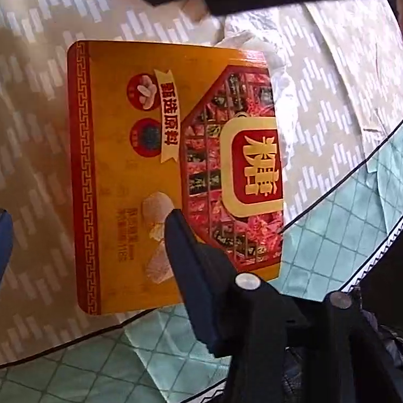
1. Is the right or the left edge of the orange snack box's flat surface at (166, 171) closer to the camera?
Left
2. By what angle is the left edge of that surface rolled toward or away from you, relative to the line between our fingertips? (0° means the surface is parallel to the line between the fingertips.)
Toward by 7°
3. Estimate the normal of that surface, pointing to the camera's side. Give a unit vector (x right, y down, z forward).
(0.46, 0.07, -0.89)
